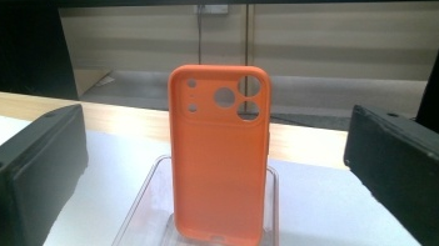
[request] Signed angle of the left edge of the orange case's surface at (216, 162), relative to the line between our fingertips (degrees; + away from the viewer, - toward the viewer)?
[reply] 14
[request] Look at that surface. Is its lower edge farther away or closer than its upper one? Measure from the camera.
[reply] farther away
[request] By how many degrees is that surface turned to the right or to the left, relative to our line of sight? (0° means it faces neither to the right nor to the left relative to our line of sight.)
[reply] to the left by 10 degrees
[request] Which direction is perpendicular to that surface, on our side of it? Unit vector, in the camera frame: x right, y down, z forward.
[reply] x=-0.14, y=0.35, z=-0.93
